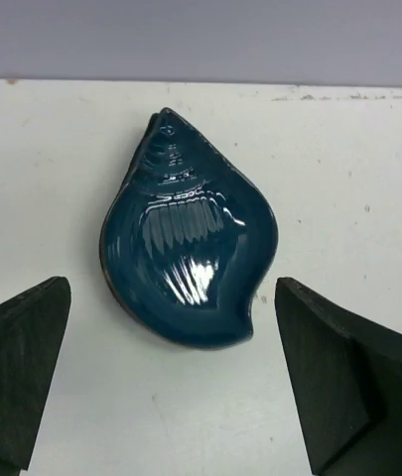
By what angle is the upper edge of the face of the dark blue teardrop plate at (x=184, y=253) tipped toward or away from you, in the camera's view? away by 10 degrees
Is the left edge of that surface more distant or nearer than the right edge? nearer
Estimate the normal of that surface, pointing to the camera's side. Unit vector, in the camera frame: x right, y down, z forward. x=0.33, y=-0.20, z=-0.92
